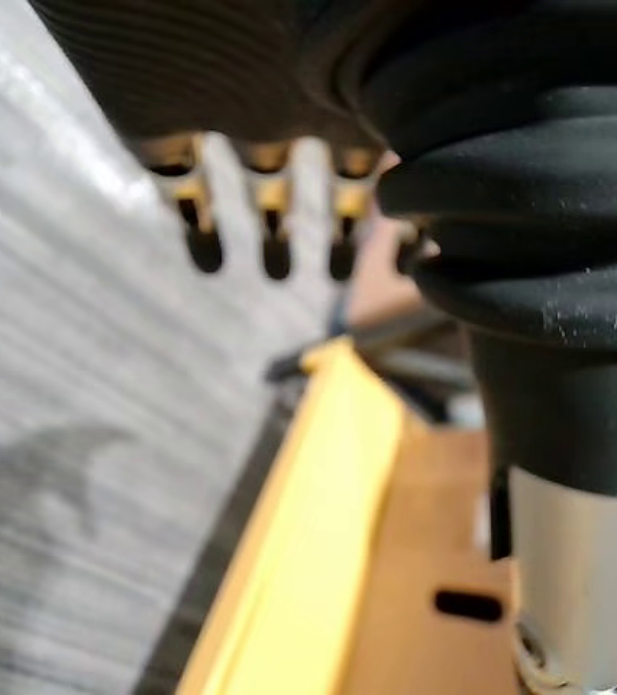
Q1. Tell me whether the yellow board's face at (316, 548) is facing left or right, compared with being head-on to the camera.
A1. right

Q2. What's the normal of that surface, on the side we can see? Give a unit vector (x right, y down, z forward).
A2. [0.60, -0.28, -0.75]

